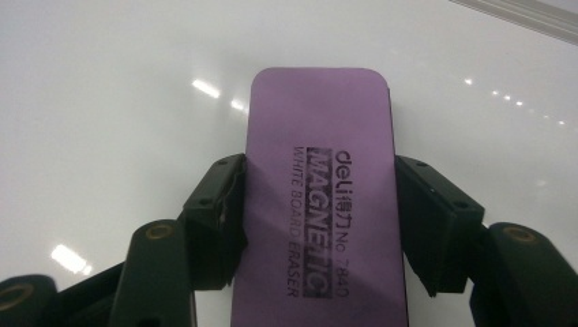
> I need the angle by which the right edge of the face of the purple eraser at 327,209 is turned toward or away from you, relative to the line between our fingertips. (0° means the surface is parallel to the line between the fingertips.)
3° toward me
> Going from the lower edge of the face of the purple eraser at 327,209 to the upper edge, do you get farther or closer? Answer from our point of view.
farther
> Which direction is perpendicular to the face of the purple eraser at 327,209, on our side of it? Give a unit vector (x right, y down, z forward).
x=-0.05, y=-0.29, z=-0.96
